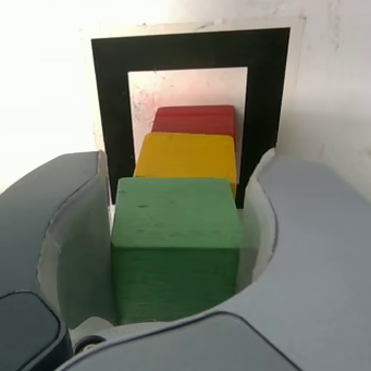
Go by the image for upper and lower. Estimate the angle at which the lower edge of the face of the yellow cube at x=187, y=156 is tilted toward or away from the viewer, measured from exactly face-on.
57 deg toward
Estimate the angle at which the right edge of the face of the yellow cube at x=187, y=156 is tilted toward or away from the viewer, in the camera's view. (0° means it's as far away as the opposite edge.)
2 deg away
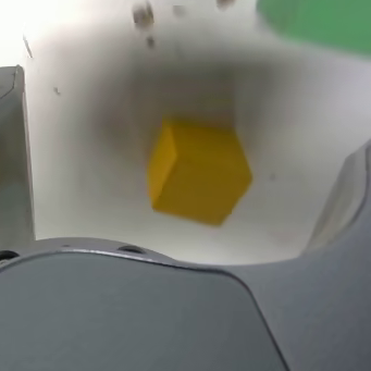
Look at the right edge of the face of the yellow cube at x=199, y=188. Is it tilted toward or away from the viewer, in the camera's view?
away
